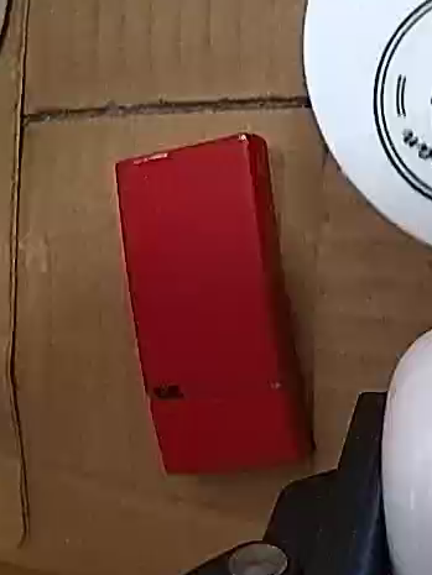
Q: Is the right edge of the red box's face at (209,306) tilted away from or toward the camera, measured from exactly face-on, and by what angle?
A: toward the camera by 28°
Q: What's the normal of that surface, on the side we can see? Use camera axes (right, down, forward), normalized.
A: [-0.46, 0.10, -0.88]
